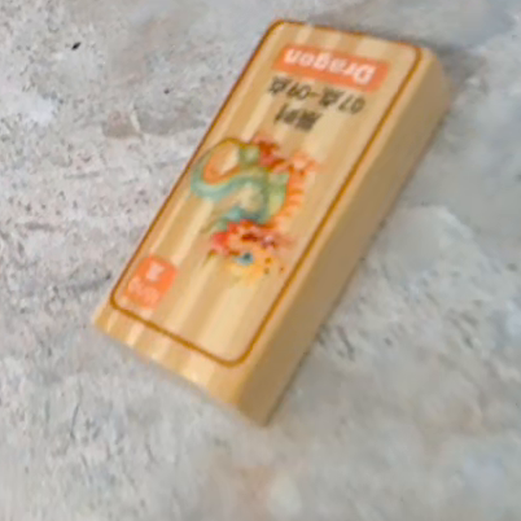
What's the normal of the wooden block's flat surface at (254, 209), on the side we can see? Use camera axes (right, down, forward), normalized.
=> [-0.28, -0.44, -0.86]
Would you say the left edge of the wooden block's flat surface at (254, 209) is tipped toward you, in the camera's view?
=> no
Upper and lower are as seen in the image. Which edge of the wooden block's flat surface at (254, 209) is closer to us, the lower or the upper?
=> lower
